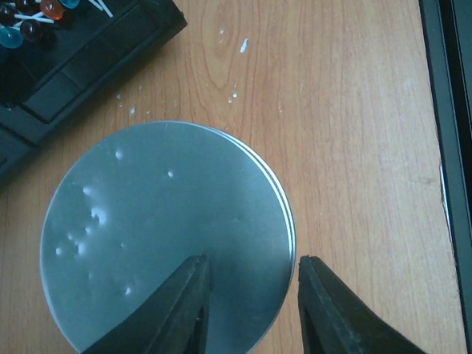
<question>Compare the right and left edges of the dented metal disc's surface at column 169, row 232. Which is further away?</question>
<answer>Left</answer>
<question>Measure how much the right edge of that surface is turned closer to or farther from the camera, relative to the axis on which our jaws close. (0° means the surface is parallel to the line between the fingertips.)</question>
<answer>Closer by 6°</answer>
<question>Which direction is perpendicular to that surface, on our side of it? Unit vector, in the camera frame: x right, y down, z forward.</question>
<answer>x=-0.16, y=-0.07, z=-0.98</answer>
